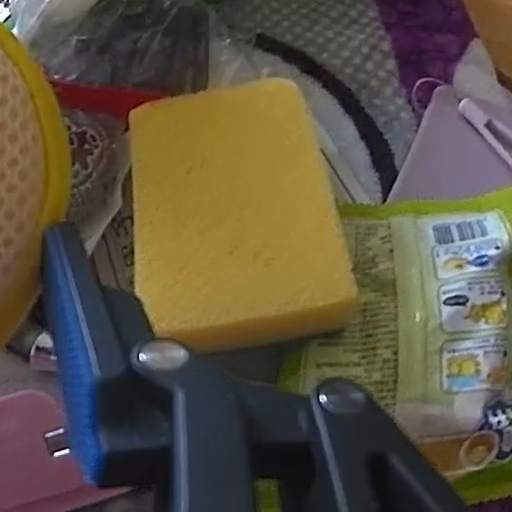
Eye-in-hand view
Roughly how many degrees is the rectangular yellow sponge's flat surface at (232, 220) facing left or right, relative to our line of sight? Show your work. Normal (right, down, forward): (-0.04, -0.47, -0.88)
Result: Left by 5 degrees.
